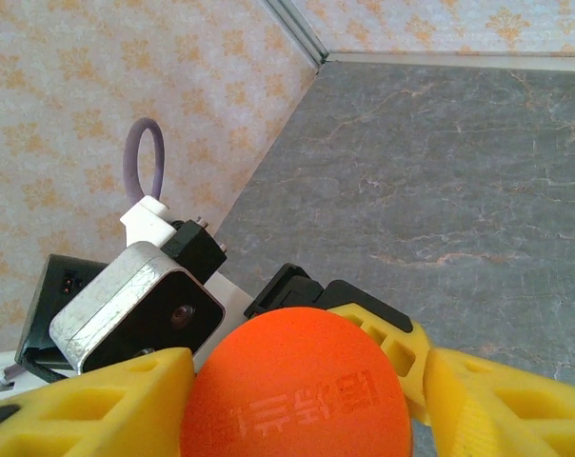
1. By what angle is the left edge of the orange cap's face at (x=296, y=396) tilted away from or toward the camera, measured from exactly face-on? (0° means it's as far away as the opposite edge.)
9 degrees away from the camera
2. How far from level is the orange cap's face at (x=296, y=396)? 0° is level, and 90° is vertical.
29 degrees
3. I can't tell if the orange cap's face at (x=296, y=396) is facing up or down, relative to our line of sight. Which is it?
up
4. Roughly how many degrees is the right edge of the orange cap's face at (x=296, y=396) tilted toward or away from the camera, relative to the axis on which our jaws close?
7 degrees toward the camera
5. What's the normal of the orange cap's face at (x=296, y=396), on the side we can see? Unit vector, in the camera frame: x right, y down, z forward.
[-0.17, -0.56, -0.81]
